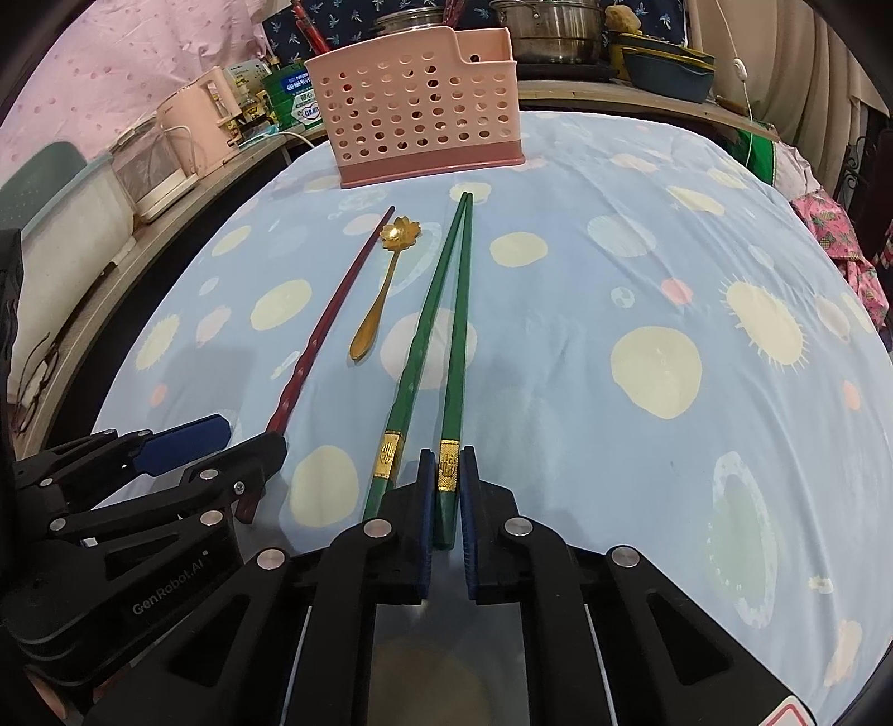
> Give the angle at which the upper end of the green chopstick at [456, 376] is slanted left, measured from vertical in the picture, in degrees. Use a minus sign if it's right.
-5
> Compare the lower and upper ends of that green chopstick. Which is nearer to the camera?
Lower
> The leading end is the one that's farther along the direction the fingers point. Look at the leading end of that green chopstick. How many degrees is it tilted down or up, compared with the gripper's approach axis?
Up by 39 deg
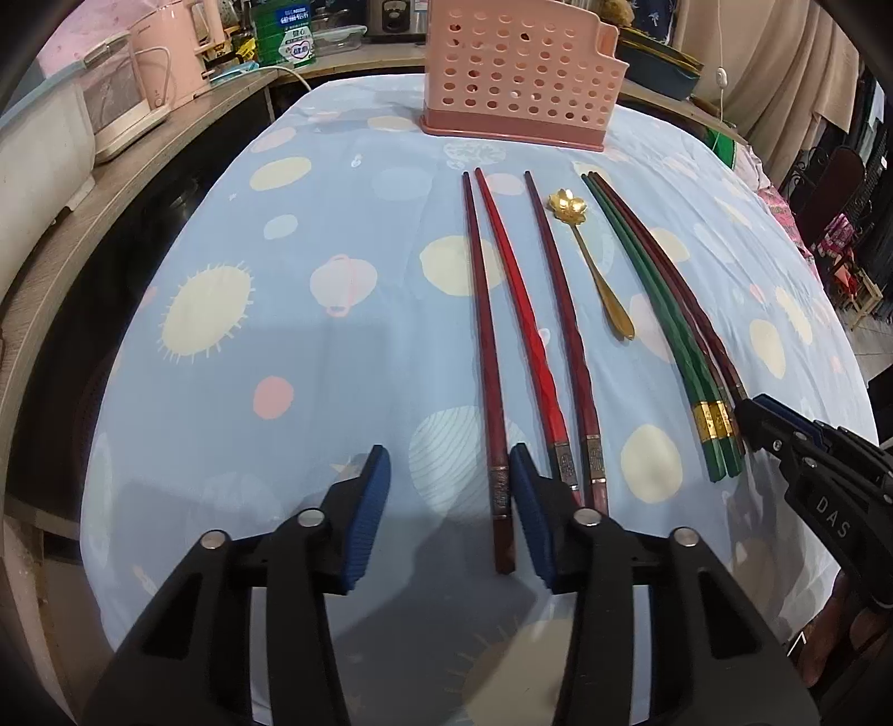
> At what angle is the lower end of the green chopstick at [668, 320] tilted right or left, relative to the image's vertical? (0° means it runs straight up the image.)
Right by 24 deg
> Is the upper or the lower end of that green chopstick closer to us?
Lower
